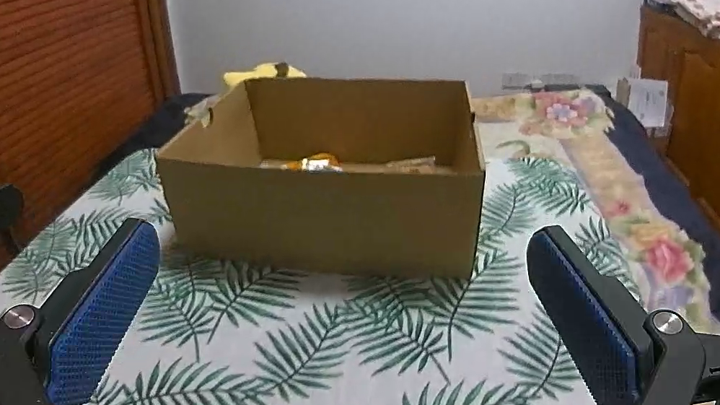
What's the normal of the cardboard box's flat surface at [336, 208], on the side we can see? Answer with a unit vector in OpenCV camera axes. x=-0.15, y=0.60, z=-0.79
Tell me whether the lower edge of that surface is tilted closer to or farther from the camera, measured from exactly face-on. farther
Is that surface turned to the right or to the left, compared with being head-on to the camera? left
